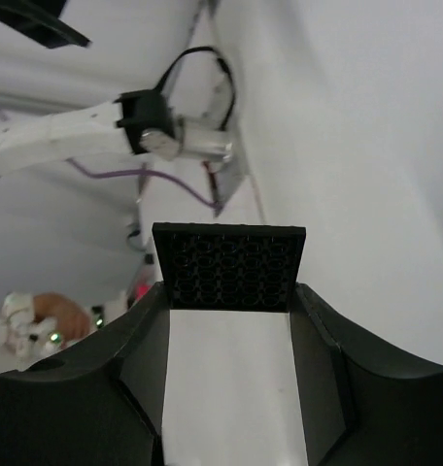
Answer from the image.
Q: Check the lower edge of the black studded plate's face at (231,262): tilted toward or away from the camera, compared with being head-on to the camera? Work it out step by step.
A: Normal (right, down, forward): (-0.08, 0.68, -0.73)
Result: Away from the camera
